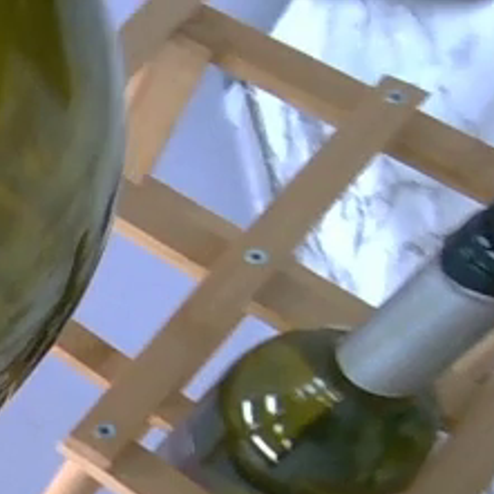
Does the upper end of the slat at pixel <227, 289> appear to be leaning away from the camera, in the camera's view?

Yes

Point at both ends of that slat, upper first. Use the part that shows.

<406, 84> and <85, 454>

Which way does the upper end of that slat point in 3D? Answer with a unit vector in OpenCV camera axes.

x=0.43, y=-0.59, z=0.68

